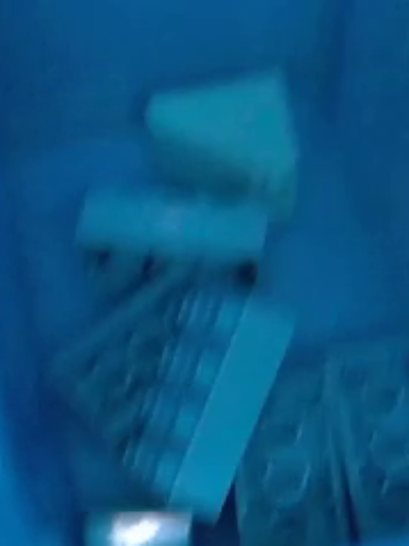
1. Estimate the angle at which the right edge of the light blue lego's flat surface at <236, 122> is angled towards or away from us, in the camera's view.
towards by 1 degree
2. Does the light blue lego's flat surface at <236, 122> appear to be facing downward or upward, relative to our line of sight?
up
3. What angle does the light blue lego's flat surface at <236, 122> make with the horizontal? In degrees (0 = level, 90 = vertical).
3 degrees
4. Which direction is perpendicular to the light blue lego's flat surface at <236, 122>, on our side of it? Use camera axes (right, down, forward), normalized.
x=-0.03, y=-0.54, z=-0.84
